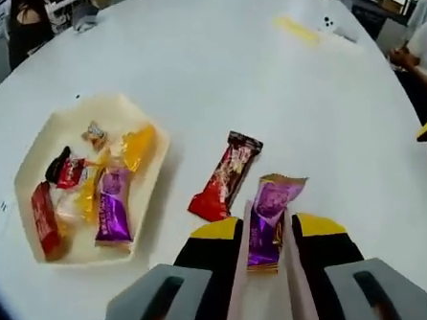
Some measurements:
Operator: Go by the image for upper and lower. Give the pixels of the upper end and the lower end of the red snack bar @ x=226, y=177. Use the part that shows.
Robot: x=249, y=135 and x=204, y=219
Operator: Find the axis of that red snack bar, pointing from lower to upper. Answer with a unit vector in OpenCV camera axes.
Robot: [0.47, -0.78, 0.42]
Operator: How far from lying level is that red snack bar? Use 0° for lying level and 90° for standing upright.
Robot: 3°
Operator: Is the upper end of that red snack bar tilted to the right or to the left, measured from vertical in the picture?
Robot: to the right
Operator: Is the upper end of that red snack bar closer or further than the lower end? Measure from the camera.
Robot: further
